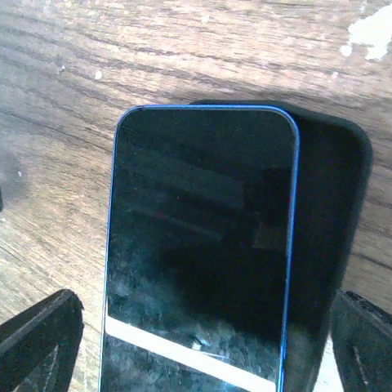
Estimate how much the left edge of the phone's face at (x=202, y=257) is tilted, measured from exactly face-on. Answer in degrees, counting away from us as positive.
15

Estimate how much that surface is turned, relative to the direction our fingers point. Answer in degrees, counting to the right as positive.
-15

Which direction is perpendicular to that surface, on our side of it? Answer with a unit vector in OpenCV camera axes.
x=-0.27, y=0.00, z=-0.96

